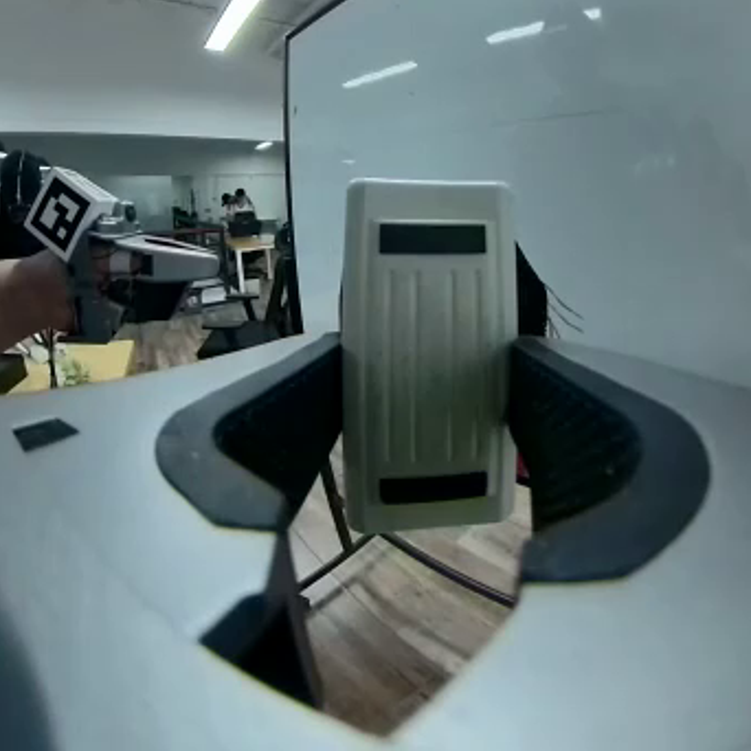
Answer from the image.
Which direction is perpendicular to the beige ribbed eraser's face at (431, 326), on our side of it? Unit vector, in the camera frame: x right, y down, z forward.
(0.01, 0.39, -0.92)

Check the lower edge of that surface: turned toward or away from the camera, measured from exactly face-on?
away

